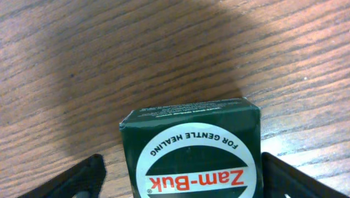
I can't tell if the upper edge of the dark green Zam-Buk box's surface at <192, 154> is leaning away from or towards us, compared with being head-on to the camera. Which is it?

towards us

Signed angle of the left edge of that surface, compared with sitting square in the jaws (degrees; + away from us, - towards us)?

1

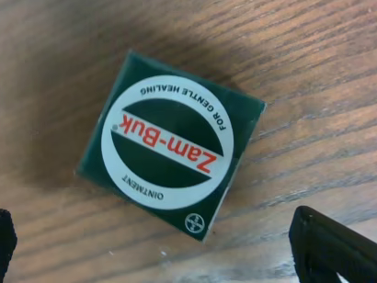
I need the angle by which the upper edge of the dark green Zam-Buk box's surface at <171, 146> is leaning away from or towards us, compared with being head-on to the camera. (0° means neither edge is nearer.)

1° towards us

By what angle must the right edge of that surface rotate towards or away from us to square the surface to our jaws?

turn it 11° away from us

